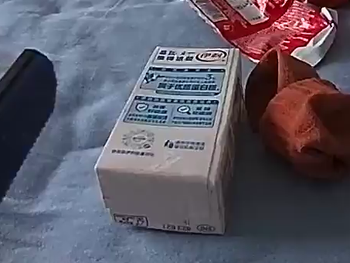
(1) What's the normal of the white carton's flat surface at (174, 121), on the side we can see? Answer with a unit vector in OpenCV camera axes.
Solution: [-0.10, -0.78, -0.62]
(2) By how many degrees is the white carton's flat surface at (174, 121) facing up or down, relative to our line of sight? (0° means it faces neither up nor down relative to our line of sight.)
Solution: 53 degrees up
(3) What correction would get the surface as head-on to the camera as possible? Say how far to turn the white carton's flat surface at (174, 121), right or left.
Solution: Turn it 9 degrees right
